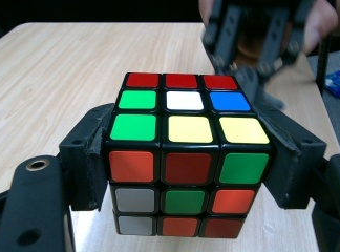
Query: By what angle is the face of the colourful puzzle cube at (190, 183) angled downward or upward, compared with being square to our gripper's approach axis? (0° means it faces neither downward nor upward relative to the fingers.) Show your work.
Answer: Normal (right, down, forward): [0.00, 0.55, -0.83]
Fingers: [-0.01, -0.30, 0.95]
Result: Downward by 16 degrees
